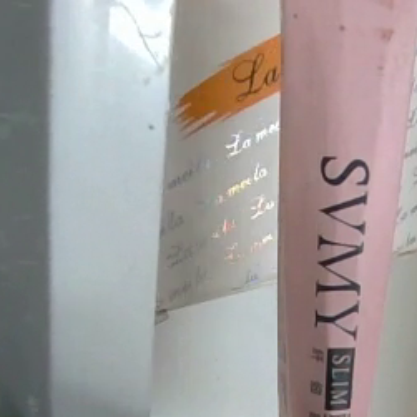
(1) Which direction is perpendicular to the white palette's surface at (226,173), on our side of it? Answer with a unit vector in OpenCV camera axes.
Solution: (0.44, 0.27, -0.86)
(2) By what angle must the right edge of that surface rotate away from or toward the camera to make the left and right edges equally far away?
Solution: Turn it 28° toward the camera
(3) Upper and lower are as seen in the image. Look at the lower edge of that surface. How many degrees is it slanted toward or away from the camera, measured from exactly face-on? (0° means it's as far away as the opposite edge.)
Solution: 15° away
